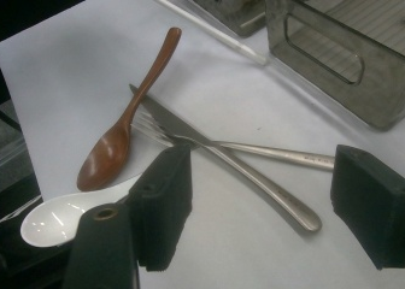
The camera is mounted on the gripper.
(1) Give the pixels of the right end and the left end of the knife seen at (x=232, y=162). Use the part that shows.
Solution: (x=323, y=223) and (x=142, y=102)
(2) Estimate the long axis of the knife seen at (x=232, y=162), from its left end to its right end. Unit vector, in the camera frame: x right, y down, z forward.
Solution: x=0.72, y=0.49, z=-0.48
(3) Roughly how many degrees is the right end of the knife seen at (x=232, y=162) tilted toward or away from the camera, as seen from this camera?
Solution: 25° toward
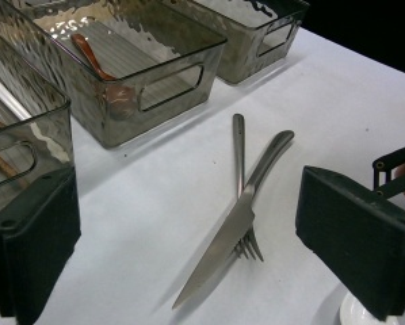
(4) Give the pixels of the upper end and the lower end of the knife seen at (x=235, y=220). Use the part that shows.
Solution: (x=286, y=128) and (x=181, y=313)
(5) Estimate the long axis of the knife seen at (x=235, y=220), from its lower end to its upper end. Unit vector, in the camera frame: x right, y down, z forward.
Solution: x=0.44, y=-0.53, z=0.72
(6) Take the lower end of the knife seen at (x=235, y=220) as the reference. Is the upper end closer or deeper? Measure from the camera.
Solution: deeper
